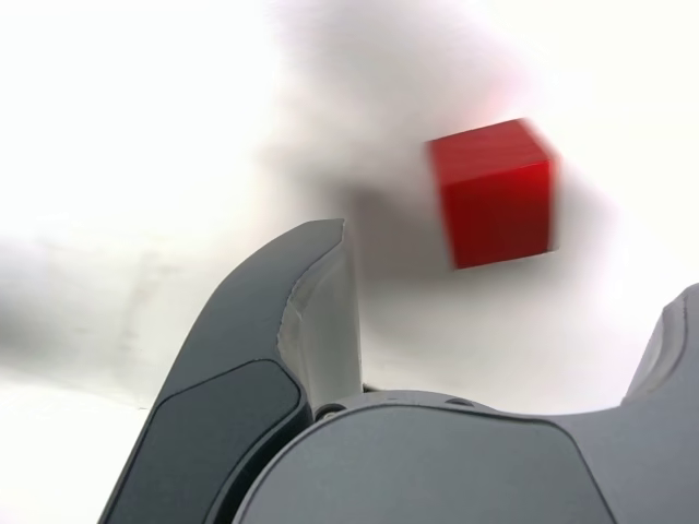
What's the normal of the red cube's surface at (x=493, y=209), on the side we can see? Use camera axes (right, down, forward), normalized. [-0.07, 0.55, -0.84]
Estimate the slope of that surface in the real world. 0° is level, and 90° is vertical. 4°
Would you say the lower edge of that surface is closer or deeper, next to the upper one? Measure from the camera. Deeper
